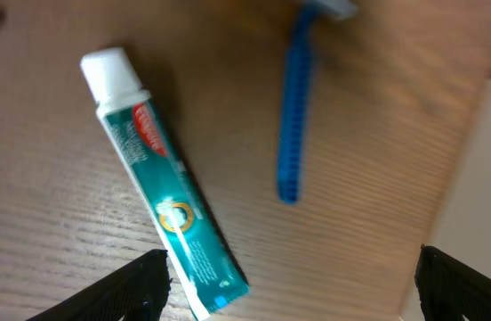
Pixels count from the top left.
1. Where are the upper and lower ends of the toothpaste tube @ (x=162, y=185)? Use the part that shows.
(x=96, y=52) and (x=224, y=307)
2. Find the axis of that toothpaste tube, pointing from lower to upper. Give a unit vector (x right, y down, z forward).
(-0.32, -0.89, -0.33)
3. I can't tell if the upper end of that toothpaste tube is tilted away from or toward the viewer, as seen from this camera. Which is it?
Toward the viewer.
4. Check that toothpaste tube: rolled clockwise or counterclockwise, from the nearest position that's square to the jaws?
Counterclockwise.
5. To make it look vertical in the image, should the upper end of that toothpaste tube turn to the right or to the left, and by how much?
Turn it to the right by 26°.
